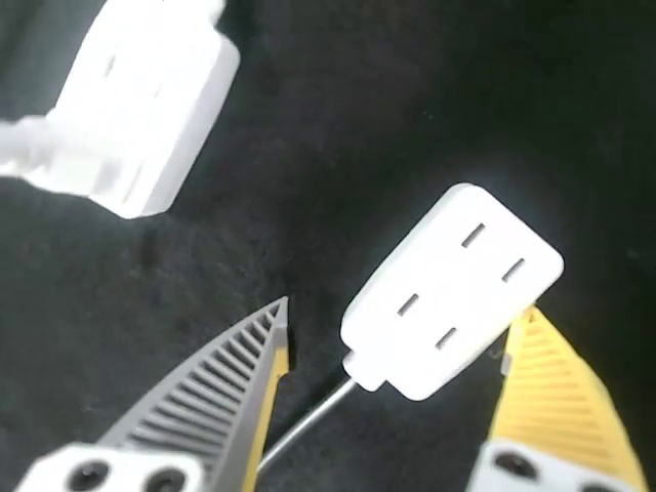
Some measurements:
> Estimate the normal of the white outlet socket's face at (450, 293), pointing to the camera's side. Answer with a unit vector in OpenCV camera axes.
(-0.07, 0.12, -0.99)
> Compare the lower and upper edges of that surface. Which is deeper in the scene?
lower
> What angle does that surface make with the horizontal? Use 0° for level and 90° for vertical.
3 degrees
